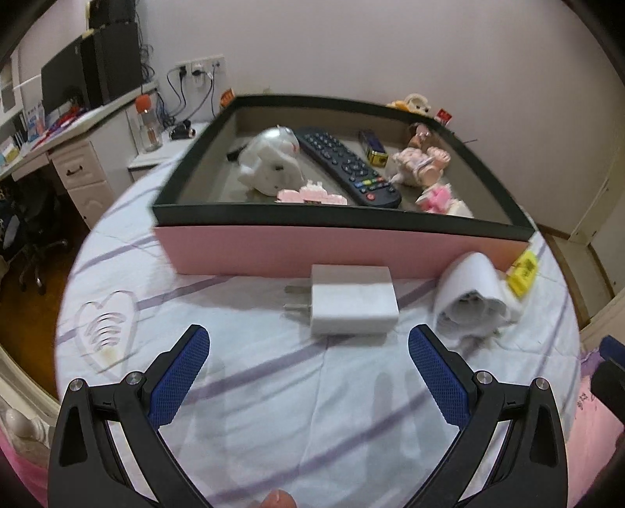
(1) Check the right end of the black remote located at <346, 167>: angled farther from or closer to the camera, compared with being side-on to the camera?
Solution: Closer.
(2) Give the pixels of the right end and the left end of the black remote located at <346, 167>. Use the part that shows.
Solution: <393, 212> and <297, 126>
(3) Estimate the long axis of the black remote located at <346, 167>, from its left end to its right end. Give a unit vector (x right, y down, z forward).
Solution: [0.50, 0.73, -0.46]
